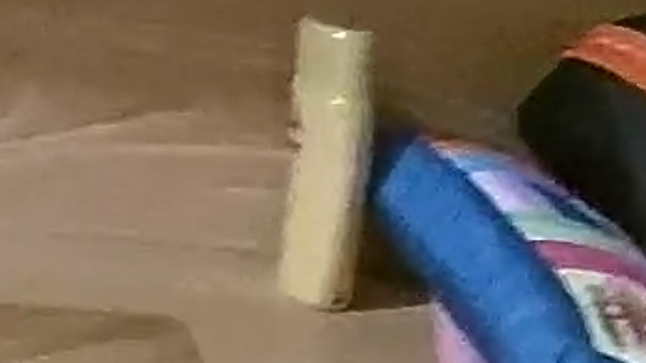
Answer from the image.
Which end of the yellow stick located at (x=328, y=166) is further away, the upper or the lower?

The lower end.

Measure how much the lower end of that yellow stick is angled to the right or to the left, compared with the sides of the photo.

To the left by 4 deg.

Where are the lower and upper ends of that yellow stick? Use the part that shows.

(x=314, y=310) and (x=336, y=23)

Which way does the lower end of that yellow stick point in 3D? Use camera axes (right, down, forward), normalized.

x=-0.14, y=0.96, z=0.25

